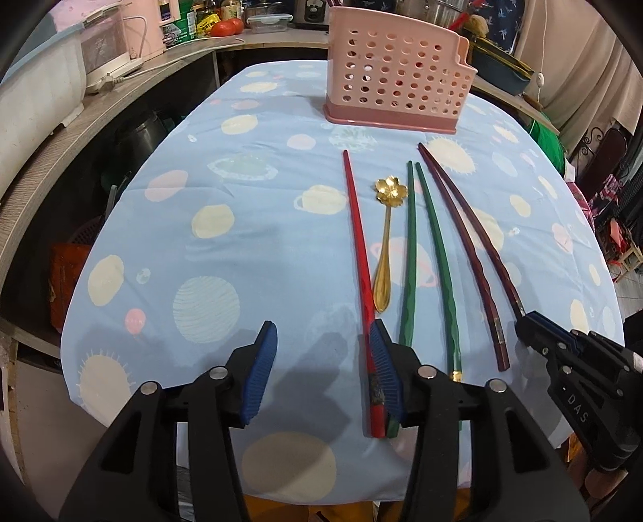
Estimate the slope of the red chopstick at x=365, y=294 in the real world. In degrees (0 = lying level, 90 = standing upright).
0 degrees
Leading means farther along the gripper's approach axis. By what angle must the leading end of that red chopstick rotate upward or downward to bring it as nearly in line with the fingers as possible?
turn it down by 45 degrees
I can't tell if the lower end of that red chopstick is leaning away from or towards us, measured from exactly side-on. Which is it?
towards
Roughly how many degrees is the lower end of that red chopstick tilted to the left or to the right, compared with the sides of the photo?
right by 6 degrees
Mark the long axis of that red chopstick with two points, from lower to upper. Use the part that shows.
x=376, y=438 and x=345, y=150
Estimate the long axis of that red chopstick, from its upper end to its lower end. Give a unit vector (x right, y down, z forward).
x=0.03, y=0.87, z=-0.50
